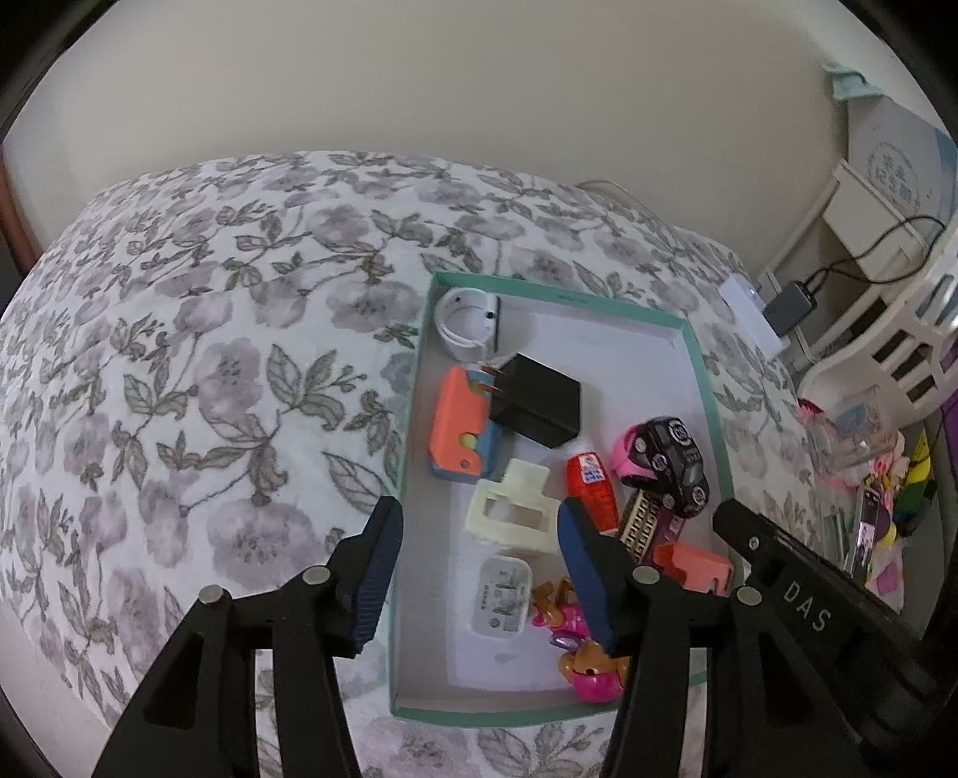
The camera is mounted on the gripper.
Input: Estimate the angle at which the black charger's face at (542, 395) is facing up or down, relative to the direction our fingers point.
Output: up by 38 degrees
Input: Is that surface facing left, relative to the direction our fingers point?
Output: no
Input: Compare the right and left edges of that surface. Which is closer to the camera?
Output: the left edge
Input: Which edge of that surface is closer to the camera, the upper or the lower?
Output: the lower edge
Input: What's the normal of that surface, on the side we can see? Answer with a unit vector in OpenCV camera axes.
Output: [0.39, -0.40, -0.83]
